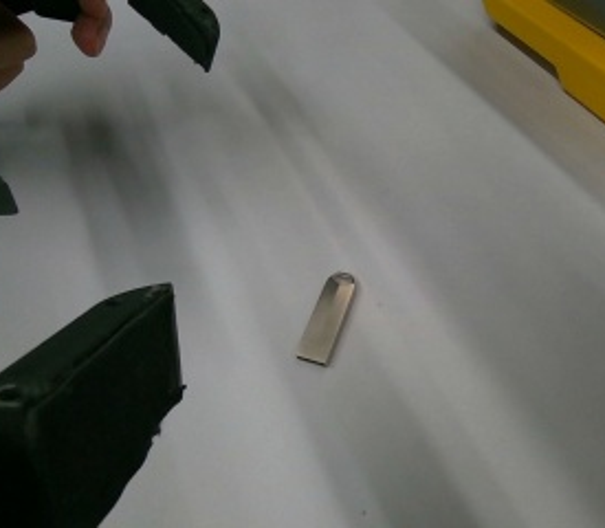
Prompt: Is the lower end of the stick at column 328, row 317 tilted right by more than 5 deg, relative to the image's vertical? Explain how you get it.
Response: Ends: lower column 310, row 362; upper column 347, row 273
Result: Nope

